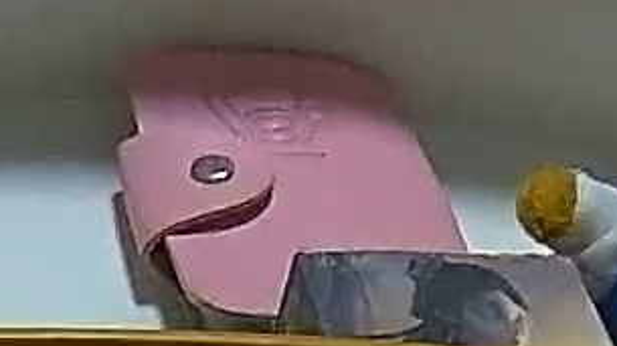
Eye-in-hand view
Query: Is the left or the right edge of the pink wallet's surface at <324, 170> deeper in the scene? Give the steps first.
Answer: Normal (right, down, forward): x=0.20, y=-0.79, z=-0.58
Result: the right edge
